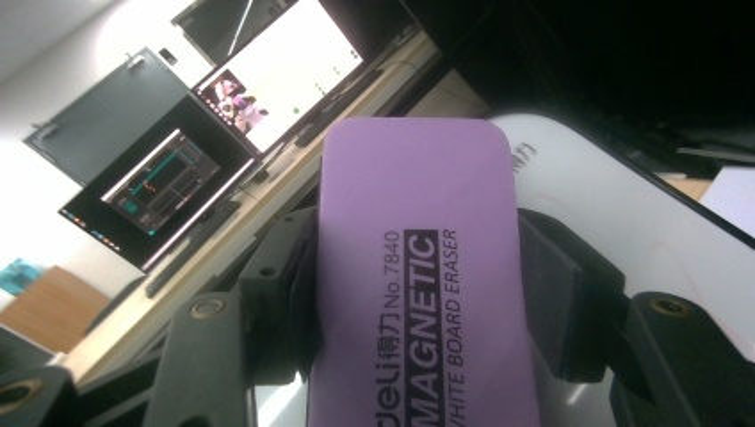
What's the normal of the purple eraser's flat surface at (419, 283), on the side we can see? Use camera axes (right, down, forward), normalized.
x=-0.05, y=-0.26, z=-0.96
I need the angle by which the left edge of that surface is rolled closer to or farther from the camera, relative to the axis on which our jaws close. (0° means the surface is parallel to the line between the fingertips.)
Farther from the camera by 3°
